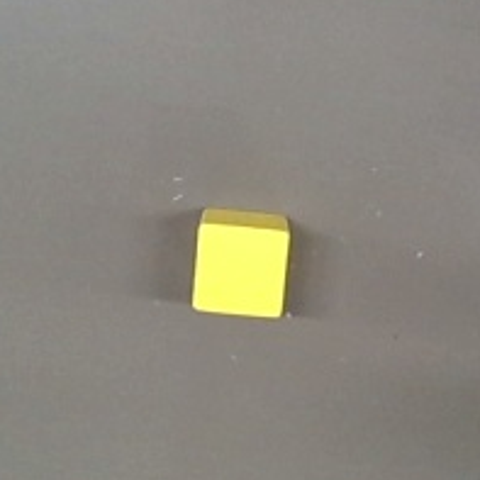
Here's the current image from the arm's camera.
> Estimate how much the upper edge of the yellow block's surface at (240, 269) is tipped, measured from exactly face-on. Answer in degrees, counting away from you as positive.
-12
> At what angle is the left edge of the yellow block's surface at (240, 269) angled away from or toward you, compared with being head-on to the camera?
Away from me by 1 deg
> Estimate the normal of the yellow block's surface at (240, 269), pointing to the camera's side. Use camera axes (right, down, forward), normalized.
[-0.02, 0.18, -0.98]
